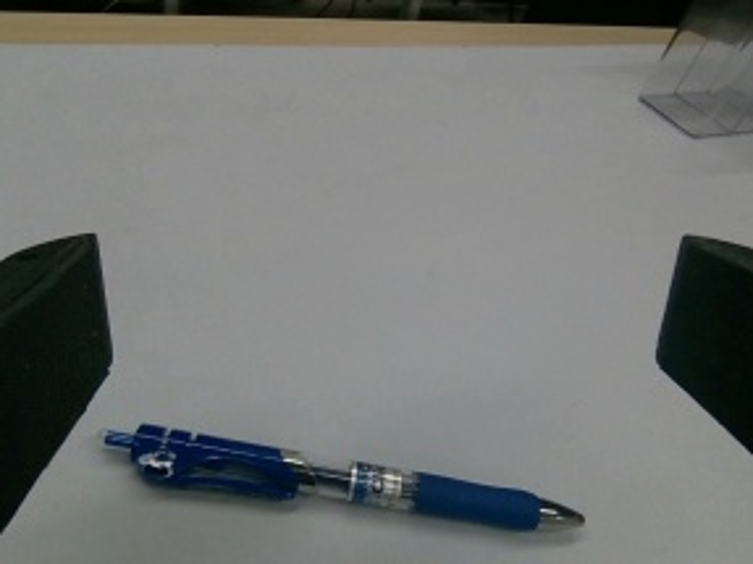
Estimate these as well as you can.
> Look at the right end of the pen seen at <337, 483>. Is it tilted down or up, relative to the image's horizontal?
down
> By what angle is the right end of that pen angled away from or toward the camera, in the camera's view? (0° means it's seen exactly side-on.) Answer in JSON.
{"direction": "away", "degrees": 5}
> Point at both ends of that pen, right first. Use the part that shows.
<583, 518> and <98, 447>
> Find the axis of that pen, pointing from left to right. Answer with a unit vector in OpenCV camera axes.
[0.98, 0.15, 0.09]
